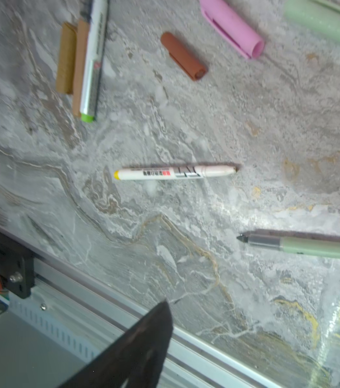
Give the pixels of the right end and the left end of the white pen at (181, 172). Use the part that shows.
(237, 170) and (114, 175)
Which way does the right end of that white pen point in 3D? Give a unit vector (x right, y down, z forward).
[0.75, -0.01, -0.66]
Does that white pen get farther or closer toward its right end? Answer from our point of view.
closer
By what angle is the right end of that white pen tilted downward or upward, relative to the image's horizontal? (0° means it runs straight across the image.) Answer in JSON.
{"direction": "up", "degrees": 3}
